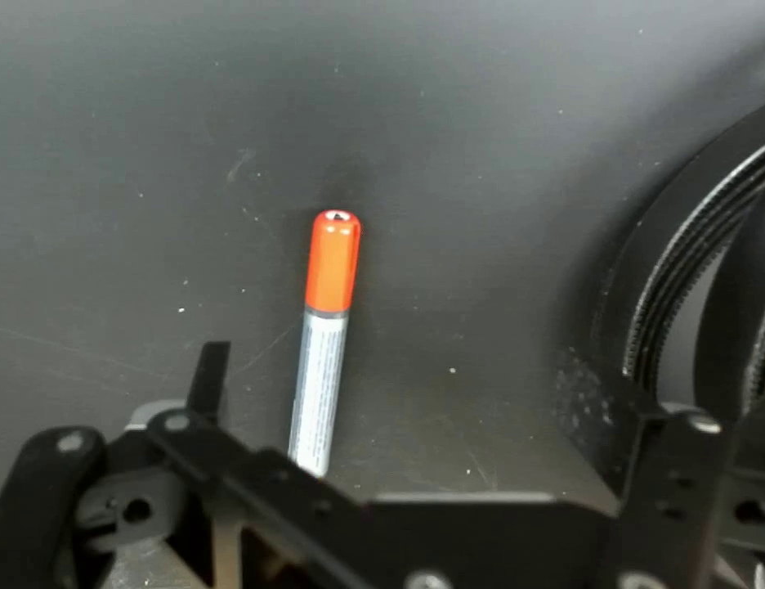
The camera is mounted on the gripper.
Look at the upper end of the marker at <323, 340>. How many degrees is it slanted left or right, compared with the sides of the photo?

7° right.

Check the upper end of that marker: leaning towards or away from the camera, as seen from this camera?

Towards.

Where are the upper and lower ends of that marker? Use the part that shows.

<339, 210> and <306, 474>

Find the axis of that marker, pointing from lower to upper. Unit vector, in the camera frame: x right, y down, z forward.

(0.15, -0.88, -0.45)

